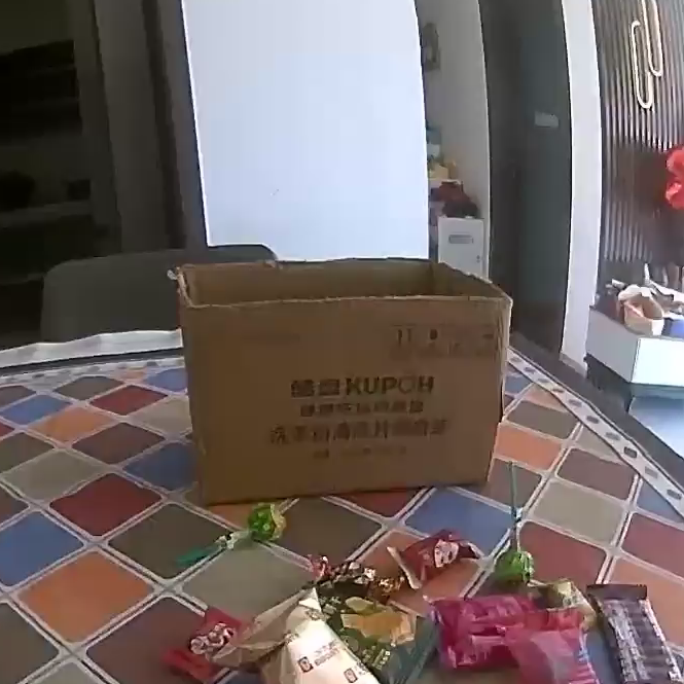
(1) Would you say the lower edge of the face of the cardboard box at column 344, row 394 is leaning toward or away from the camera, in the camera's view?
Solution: away
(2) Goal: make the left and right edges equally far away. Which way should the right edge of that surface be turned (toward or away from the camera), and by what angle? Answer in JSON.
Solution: {"turn": "toward", "degrees": 15}
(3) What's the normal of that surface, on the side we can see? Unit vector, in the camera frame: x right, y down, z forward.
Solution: (0.23, 0.33, -0.92)
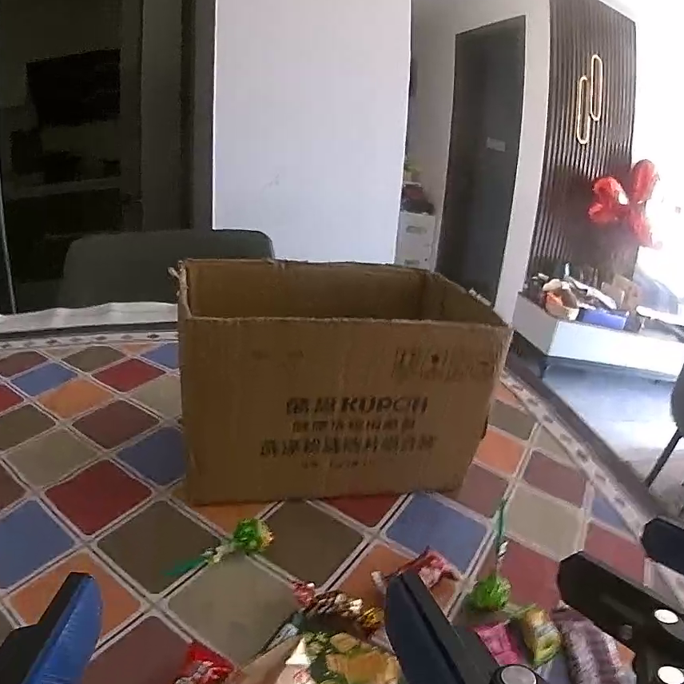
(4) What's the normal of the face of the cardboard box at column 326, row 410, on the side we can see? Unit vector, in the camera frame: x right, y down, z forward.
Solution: (0.26, 0.43, -0.87)
